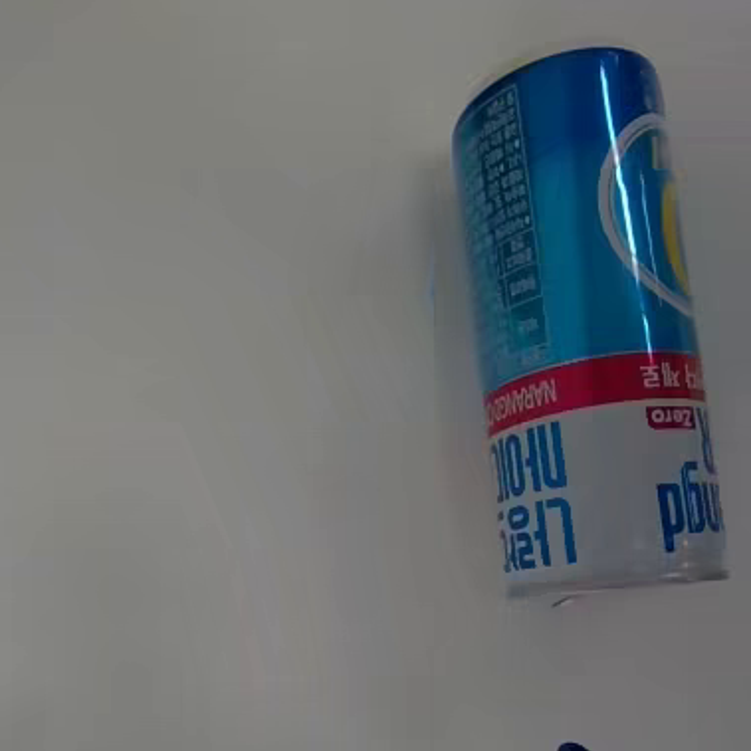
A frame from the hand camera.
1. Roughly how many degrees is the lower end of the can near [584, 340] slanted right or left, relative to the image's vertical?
Right by 6°
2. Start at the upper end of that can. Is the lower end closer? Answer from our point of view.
Yes
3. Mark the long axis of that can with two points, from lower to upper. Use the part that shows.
[611, 592] and [553, 57]
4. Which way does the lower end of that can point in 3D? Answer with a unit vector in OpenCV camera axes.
[0.10, 0.96, -0.27]
